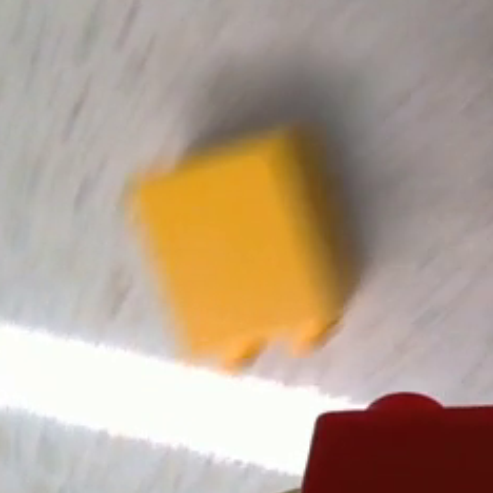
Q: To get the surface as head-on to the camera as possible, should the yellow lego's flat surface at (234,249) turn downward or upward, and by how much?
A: turn it 13° up
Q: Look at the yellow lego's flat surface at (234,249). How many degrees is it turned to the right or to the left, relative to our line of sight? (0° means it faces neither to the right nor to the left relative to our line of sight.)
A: 18° left
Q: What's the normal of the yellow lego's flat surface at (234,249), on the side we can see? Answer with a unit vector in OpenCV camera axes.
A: x=-0.29, y=0.21, z=-0.93
